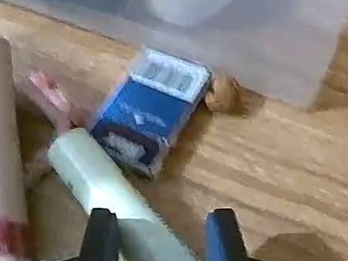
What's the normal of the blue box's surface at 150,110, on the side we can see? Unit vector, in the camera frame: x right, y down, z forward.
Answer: x=0.01, y=-0.58, z=-0.81
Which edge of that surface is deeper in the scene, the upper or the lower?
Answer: upper
